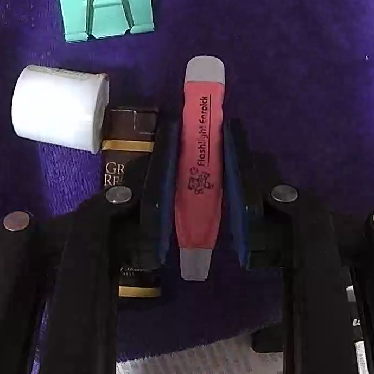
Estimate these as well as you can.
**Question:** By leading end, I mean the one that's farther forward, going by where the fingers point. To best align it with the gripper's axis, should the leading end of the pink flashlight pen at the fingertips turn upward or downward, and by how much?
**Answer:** turn it 41° downward

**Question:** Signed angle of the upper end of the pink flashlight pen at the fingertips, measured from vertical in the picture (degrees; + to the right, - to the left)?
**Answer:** 3

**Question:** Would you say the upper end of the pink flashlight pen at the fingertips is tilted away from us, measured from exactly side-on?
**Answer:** yes

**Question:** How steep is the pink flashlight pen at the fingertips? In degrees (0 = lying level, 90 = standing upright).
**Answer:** 4°

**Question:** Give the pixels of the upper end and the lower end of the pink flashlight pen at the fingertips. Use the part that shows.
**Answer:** [205, 56] and [193, 280]

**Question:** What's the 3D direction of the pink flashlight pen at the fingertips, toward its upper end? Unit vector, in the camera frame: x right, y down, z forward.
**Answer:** x=0.06, y=-0.98, z=0.16

